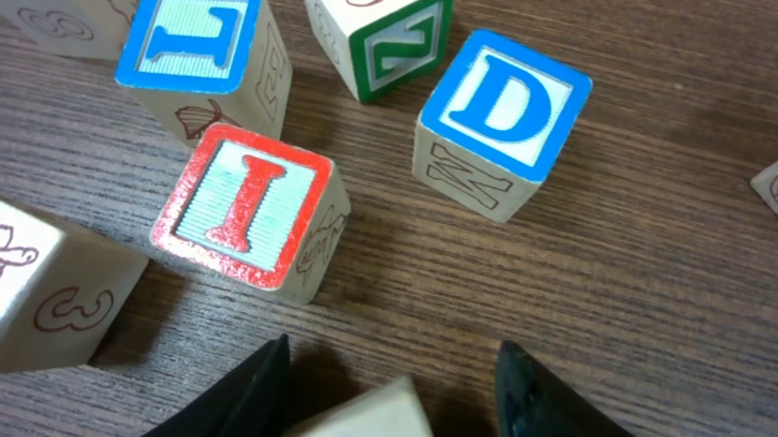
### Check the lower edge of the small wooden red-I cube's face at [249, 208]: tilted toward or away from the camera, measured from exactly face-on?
toward

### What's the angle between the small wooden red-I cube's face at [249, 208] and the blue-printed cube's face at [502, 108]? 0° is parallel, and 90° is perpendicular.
3 degrees

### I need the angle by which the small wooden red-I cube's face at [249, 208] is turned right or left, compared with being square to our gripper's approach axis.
1 degree left

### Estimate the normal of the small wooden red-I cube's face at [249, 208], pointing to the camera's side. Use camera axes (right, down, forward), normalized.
[-0.02, -0.32, -0.95]

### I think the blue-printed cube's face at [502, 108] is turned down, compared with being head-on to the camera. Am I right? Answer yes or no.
no

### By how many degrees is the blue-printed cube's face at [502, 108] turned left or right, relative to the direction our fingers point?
2 degrees left

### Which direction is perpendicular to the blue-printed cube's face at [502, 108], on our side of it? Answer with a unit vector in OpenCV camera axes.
[-0.04, -0.27, -0.96]

